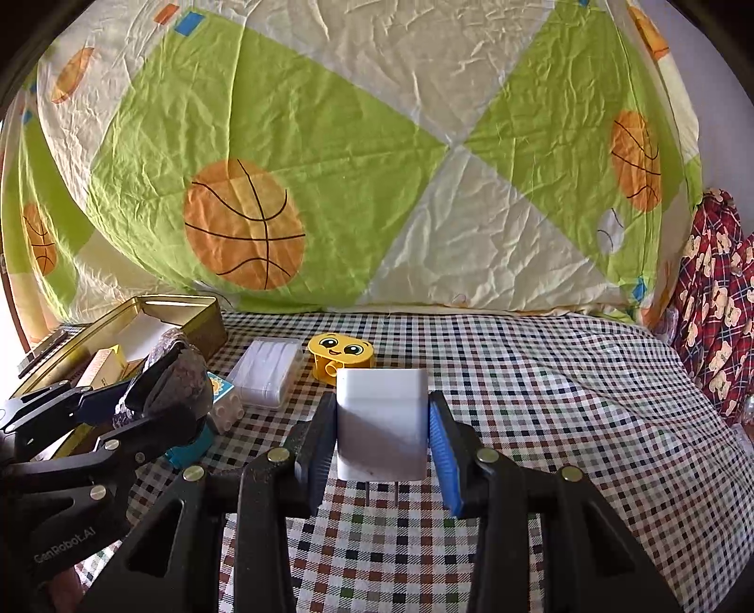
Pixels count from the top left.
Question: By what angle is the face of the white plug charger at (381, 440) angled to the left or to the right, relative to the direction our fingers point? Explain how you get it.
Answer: Normal (right, down, forward): [-0.05, -0.17, -0.98]
Fingers: [0.01, -0.20, 0.98]
Result: Left by 2 deg.

